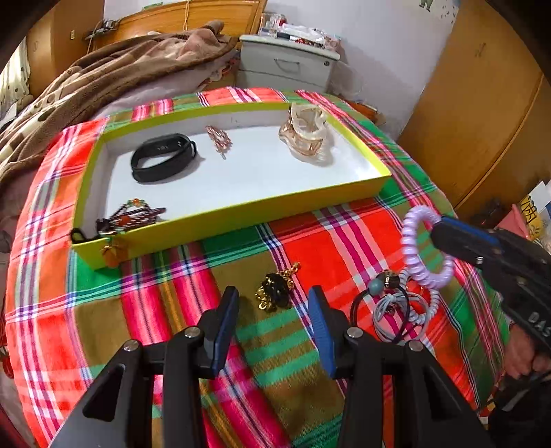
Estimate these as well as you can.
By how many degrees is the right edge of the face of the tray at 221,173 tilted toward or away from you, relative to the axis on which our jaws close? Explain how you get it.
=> Normal (right, down, forward): x=0.19, y=-0.57, z=-0.80
Line between the fingertips: x=1.00, y=0.01, z=0.03
Result: 9 degrees away from me
